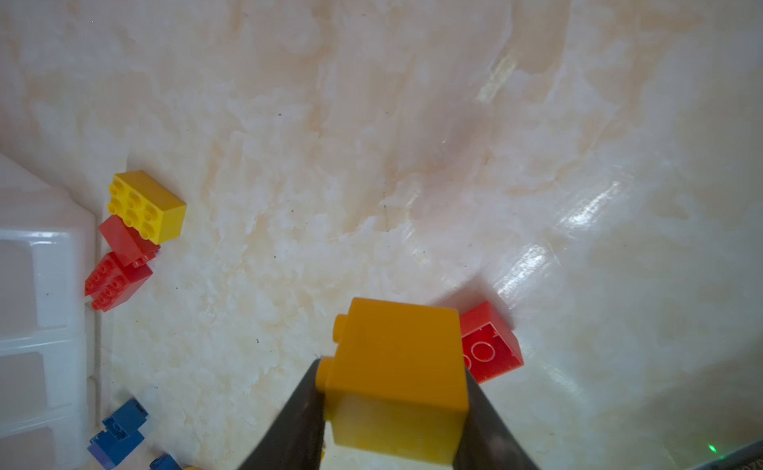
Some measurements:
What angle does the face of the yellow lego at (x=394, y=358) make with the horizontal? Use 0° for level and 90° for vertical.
69 deg
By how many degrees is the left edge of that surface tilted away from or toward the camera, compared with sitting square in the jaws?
2 deg toward
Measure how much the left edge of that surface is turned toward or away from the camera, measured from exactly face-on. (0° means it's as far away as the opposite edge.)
4 deg toward
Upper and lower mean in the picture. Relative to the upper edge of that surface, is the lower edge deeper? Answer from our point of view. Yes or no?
no
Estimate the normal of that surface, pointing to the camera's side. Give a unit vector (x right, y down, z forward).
x=0.03, y=-0.74, z=-0.67
